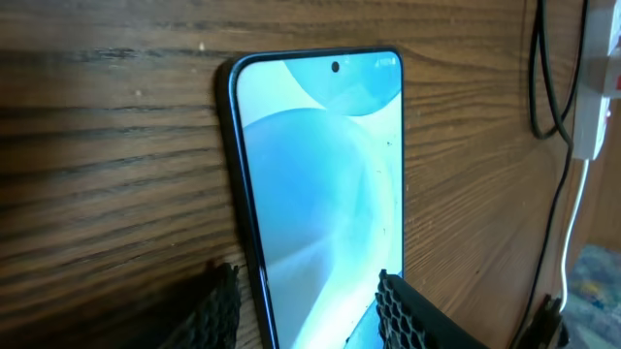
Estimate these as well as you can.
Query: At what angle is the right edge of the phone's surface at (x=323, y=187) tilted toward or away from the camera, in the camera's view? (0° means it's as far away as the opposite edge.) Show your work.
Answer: Normal (right, down, forward): (0.65, 0.15, -0.75)
Result: 44° away
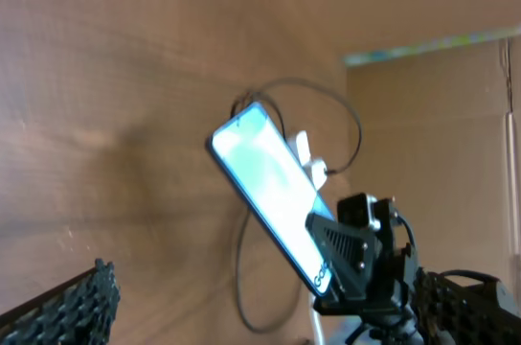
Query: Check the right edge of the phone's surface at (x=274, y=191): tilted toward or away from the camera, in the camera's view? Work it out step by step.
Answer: Normal (right, down, forward): (0.62, -0.32, -0.72)
Result: away
